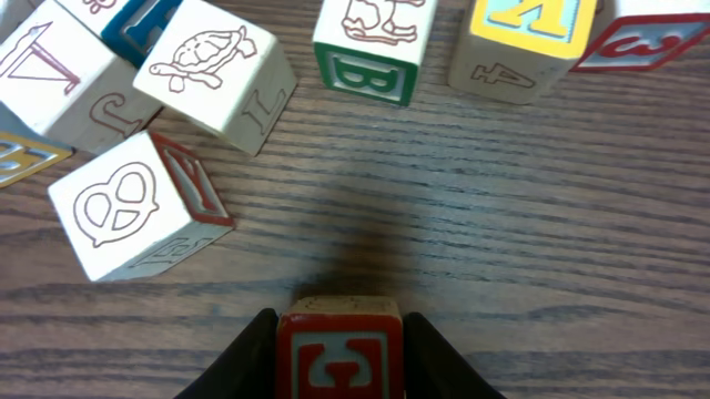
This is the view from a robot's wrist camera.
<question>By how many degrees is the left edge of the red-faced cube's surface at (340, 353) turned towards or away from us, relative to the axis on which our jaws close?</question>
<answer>0°</answer>
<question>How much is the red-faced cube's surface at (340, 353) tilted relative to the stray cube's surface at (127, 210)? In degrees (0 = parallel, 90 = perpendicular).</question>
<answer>8°</answer>
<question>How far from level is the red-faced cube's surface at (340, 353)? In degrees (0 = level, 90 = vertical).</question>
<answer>8°</answer>
